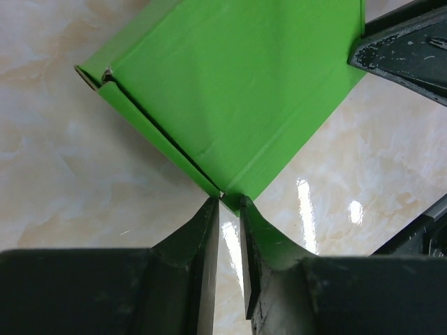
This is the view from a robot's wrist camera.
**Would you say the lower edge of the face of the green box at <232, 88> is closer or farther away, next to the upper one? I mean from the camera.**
farther away

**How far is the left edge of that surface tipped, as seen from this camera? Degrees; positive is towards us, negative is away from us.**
37

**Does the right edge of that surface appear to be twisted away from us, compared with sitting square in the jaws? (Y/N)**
Y

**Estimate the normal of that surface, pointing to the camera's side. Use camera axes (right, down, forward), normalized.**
[0.57, 0.39, -0.73]

